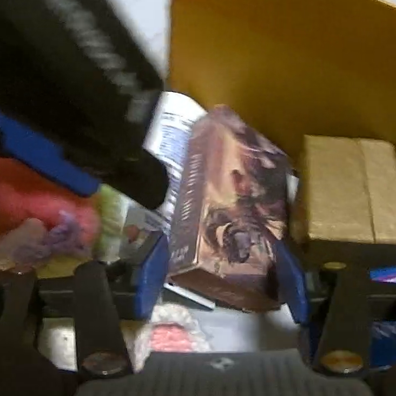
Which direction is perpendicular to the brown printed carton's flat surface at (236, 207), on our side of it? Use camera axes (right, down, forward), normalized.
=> x=0.44, y=-0.43, z=-0.79
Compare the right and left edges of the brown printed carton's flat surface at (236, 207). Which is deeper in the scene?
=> The right edge.
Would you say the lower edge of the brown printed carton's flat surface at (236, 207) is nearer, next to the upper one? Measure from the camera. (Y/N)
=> Y
